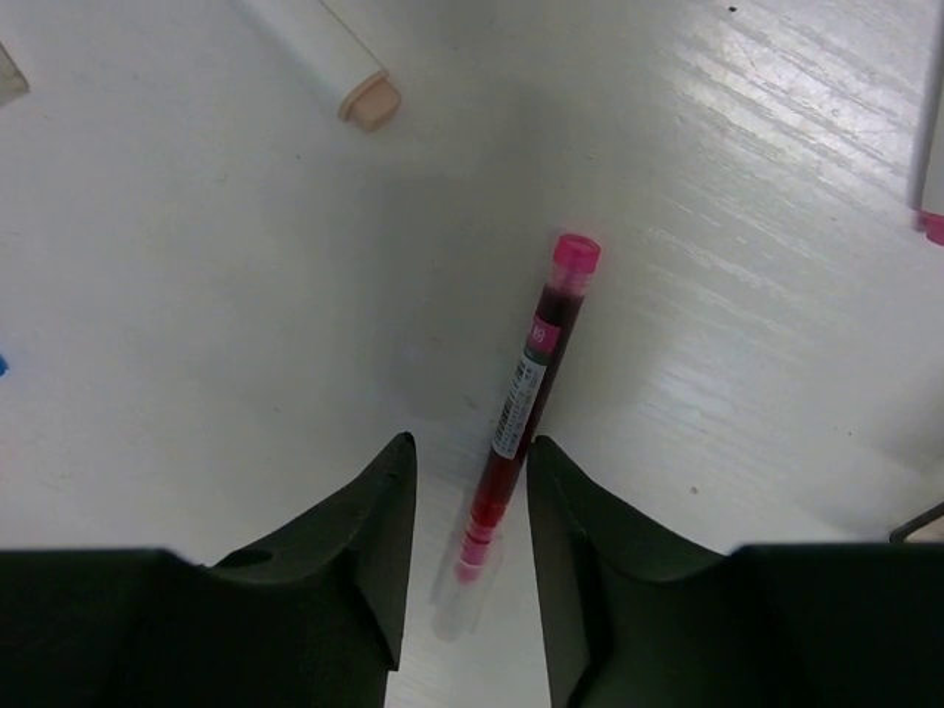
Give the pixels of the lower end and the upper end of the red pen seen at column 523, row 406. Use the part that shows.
column 462, row 582 and column 582, row 235
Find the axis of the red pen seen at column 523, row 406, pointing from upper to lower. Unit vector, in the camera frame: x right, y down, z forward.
(-0.22, 0.82, 0.52)
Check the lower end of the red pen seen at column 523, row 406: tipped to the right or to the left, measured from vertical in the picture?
To the left
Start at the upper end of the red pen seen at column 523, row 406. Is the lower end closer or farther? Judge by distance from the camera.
Farther
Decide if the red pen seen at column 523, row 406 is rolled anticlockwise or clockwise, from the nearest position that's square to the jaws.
Clockwise
